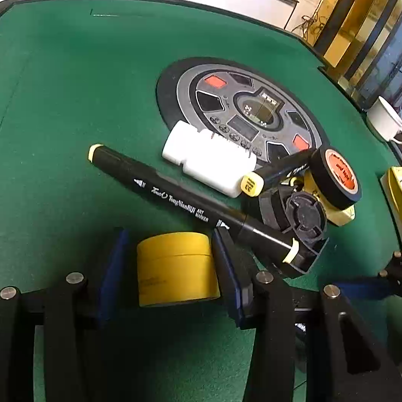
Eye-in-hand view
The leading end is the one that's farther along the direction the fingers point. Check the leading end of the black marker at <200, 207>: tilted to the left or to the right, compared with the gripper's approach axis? Left
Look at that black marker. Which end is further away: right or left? Left
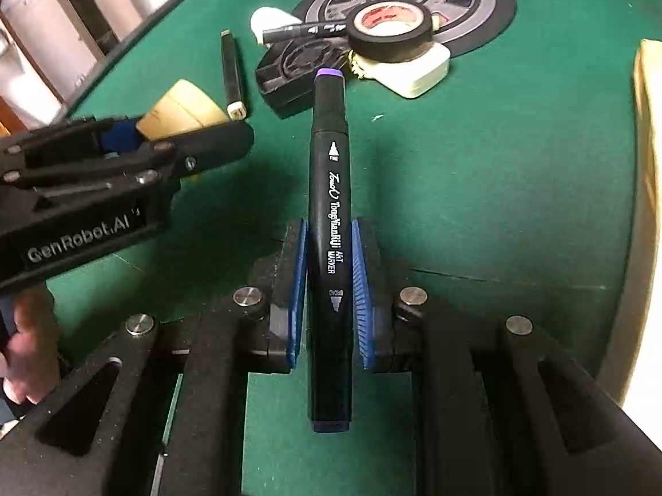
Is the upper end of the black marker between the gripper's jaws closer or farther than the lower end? Farther
